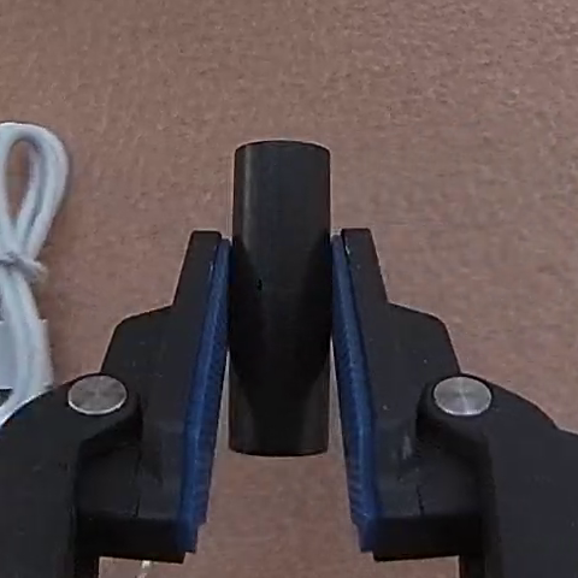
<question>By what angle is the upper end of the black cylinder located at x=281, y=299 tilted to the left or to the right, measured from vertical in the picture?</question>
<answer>Right by 3°</answer>
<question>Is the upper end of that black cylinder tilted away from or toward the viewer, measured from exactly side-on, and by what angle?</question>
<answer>Toward by 1°</answer>
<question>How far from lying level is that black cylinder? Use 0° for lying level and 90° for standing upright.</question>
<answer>10°</answer>
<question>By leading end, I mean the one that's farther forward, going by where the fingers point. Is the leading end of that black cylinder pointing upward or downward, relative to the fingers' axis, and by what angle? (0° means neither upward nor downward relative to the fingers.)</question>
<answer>Up by 58°</answer>
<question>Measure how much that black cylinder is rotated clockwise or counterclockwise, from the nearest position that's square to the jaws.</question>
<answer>CW by 3°</answer>
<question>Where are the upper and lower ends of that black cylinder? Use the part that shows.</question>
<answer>x=288, y=141 and x=273, y=456</answer>
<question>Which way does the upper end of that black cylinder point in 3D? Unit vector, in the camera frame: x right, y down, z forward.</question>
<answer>[0.04, -1.00, -0.01]</answer>
